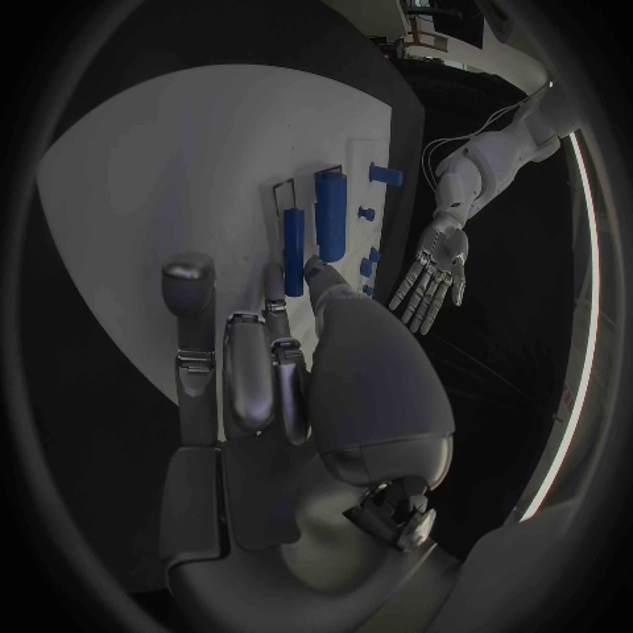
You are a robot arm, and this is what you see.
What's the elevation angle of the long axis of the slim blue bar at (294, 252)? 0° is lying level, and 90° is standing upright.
0°.

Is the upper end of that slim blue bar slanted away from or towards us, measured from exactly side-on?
Towards.

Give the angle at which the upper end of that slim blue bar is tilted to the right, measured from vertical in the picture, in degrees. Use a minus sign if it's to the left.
1

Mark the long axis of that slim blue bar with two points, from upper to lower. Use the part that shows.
(294, 207) and (293, 296)

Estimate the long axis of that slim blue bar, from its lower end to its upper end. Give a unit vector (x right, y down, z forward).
x=0.07, y=-0.81, z=-0.59

